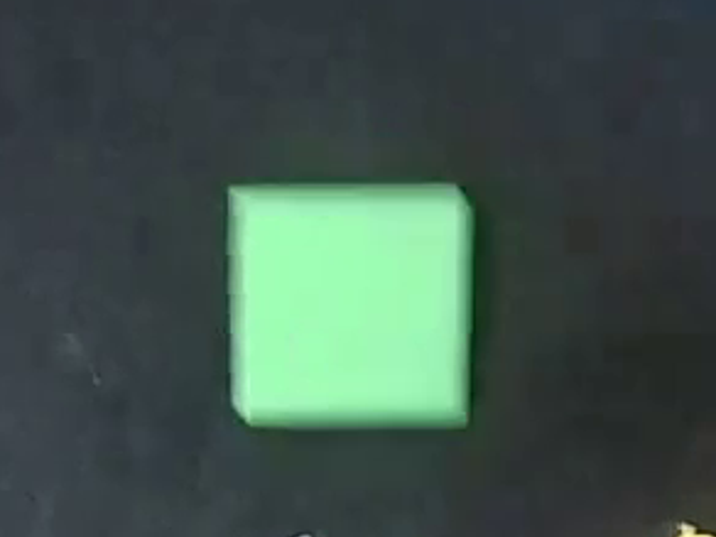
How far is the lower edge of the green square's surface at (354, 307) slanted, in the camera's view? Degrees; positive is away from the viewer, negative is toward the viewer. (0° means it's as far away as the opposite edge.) 3
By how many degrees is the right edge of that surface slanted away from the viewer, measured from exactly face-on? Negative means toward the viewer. -2
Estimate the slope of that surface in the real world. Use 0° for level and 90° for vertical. 1°.
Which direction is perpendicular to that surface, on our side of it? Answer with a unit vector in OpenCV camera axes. [-0.04, 0.02, -1.00]
